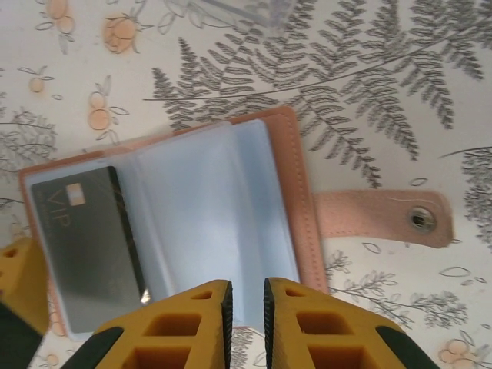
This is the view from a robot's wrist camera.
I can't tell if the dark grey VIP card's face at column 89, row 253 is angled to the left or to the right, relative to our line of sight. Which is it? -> to the left
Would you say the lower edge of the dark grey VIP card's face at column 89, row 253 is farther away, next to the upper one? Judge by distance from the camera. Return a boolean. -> true
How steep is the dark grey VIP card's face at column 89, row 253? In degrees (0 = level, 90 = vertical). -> 1°
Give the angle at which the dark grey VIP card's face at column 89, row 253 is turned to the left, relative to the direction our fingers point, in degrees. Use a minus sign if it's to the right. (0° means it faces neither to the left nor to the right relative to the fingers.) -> 12
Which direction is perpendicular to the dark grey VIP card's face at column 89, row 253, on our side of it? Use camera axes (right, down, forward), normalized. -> (-0.21, 0.16, -0.96)
